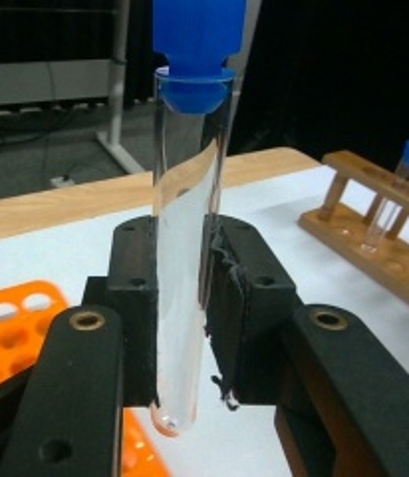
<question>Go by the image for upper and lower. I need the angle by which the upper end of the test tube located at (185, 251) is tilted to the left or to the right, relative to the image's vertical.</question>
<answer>right by 4 deg</answer>
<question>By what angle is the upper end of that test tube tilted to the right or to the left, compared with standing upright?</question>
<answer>left by 7 deg</answer>
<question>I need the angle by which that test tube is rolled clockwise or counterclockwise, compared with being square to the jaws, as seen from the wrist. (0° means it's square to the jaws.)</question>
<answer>0 deg</answer>
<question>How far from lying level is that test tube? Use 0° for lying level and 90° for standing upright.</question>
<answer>81 deg</answer>
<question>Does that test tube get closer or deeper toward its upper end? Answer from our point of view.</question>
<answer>closer</answer>
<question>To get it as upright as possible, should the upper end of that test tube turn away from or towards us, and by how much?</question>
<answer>turn it towards us by 6 deg</answer>
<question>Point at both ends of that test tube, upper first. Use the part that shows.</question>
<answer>(197, 69) and (173, 436)</answer>
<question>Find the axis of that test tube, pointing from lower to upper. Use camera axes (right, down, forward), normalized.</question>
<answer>(0.08, -0.87, -0.49)</answer>
